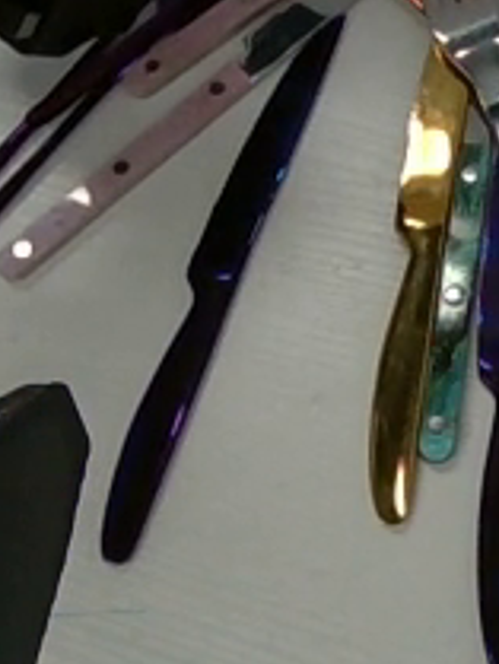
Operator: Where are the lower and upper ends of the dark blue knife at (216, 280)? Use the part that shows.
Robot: (102, 558) and (326, 14)
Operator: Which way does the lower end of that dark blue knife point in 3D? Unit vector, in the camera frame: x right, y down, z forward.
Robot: (-0.36, 0.92, -0.17)
